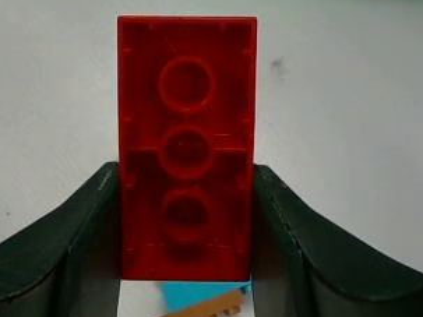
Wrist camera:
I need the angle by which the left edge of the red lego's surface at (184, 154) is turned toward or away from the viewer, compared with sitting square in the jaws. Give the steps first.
Normal (right, down, forward): [0.03, 0.22, -0.97]
Line between the fingertips: [1.00, -0.01, 0.03]
Result: 0 degrees.
